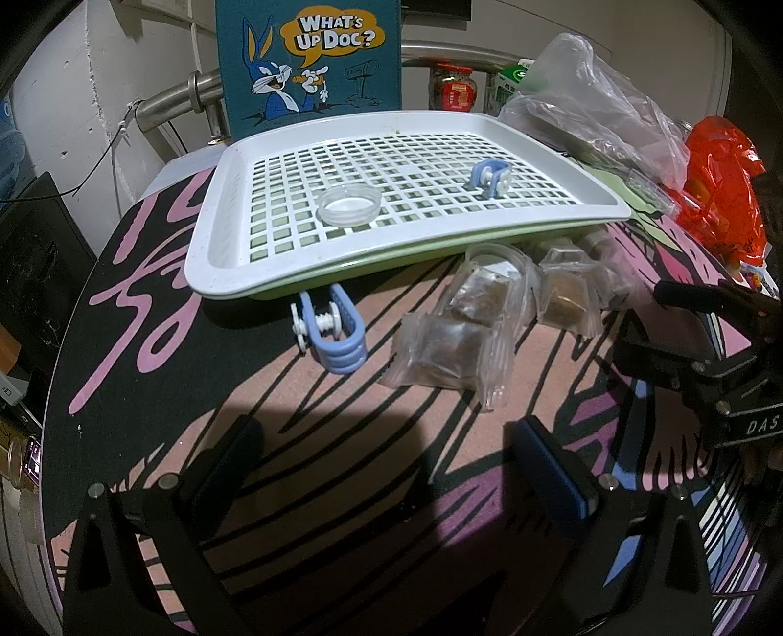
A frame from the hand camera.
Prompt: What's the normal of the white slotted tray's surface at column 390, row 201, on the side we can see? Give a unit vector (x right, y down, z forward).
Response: (0.01, -0.62, -0.78)

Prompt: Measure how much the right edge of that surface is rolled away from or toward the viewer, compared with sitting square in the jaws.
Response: 1 degree toward

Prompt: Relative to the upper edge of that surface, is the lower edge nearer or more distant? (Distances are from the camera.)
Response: Nearer

